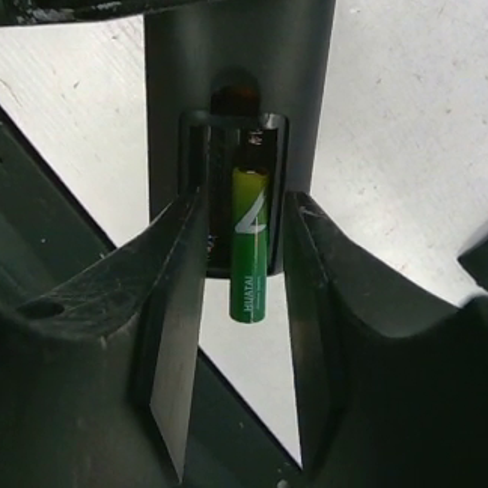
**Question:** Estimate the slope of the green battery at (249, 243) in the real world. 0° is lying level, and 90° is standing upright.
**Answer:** 6 degrees.

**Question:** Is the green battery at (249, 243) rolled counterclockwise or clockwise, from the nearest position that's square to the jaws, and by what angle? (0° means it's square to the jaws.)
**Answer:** 2 degrees CW.

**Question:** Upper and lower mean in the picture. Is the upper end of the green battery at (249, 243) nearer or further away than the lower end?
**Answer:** Nearer.

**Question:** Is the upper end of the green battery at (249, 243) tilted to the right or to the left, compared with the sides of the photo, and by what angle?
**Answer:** 2 degrees right.

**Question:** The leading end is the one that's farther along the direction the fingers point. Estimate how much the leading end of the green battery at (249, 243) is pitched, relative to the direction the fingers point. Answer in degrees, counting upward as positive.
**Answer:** 53

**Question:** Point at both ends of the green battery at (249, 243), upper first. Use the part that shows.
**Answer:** (252, 168) and (246, 322)

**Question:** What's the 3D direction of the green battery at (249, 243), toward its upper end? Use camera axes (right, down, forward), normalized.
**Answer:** (0.03, -0.92, -0.40)

